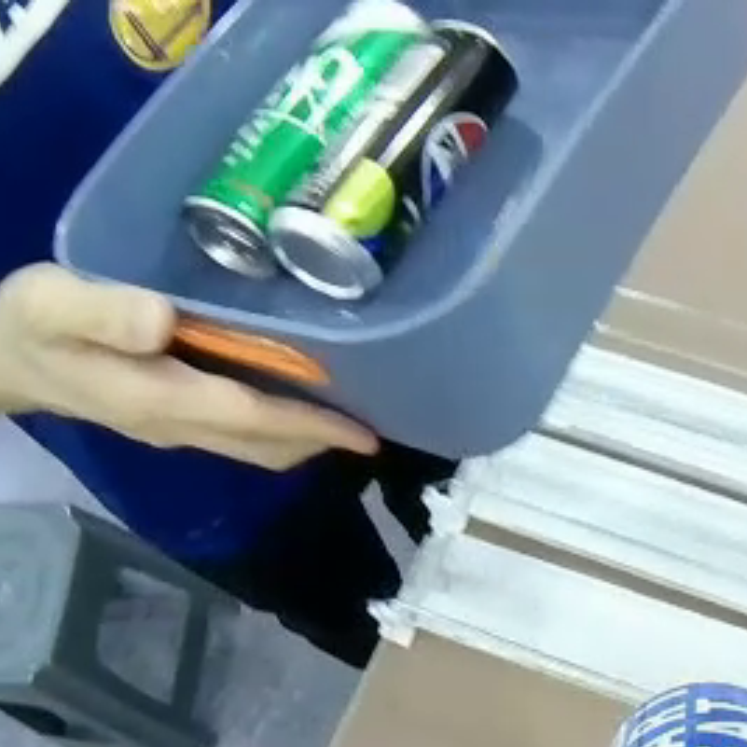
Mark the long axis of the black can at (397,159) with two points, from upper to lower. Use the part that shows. (499,42) and (302,281)
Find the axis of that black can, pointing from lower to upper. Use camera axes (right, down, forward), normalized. [0.53, -0.80, 0.29]
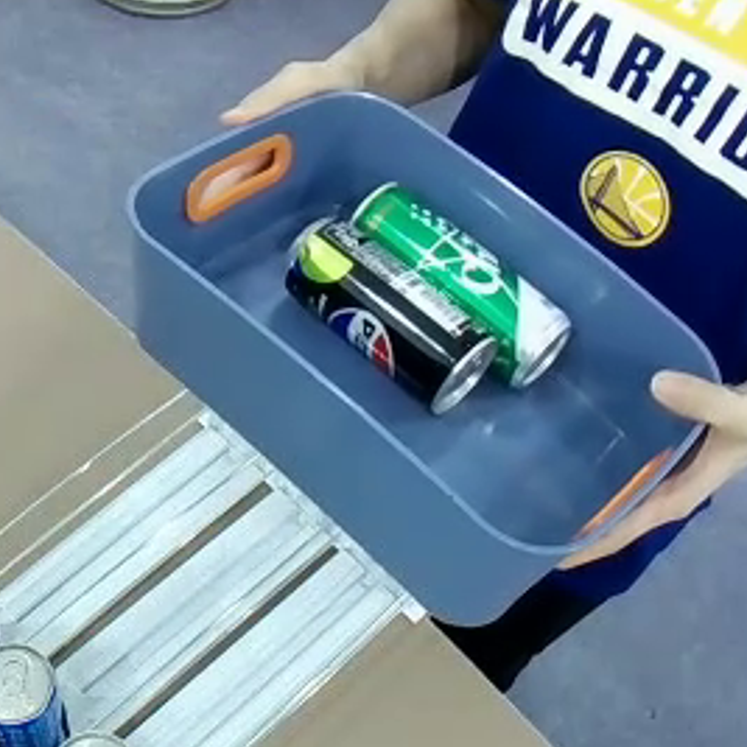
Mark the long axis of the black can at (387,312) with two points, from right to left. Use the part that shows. (474,385) and (297,241)
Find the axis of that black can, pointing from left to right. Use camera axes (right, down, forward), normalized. [0.73, 0.63, -0.27]
